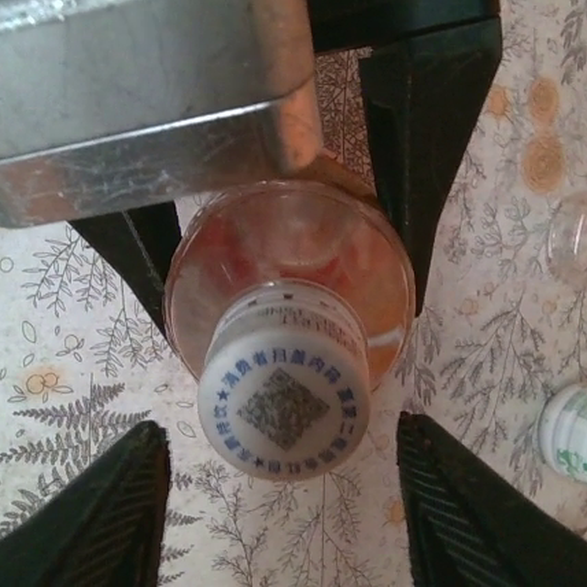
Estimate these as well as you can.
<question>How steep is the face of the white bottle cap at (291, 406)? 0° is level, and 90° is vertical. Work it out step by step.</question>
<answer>Normal (right, down, forward): (0.00, 0.38, -0.93)
Up: (0.41, 0.15, -0.90)
Result: 27 degrees.</answer>
